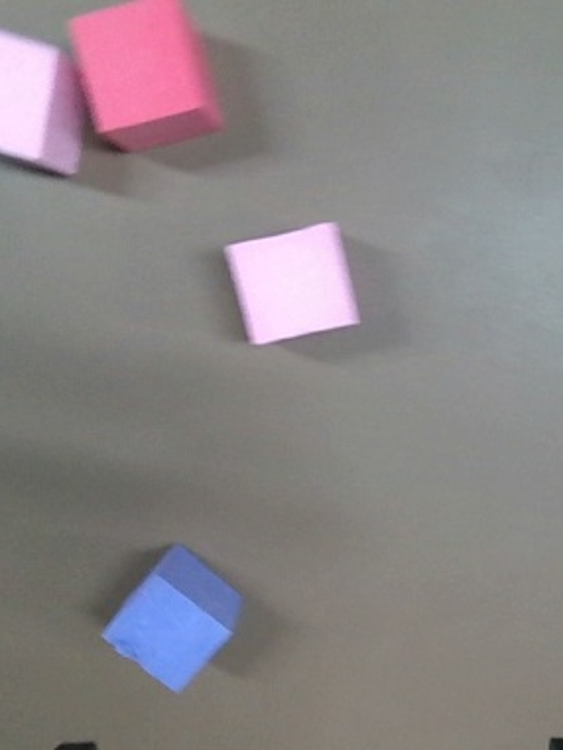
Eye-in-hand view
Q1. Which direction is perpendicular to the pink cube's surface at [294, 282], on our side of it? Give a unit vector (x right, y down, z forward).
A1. x=-0.11, y=0.09, z=-0.99

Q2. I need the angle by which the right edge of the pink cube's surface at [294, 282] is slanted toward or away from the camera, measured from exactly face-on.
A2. 5 deg toward

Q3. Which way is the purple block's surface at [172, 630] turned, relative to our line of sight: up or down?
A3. Down

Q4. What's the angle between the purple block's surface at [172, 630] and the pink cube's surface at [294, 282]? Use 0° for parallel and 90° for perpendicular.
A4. 2 deg

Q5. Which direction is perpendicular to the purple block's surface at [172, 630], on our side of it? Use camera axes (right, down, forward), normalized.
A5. x=-0.07, y=0.10, z=-0.99

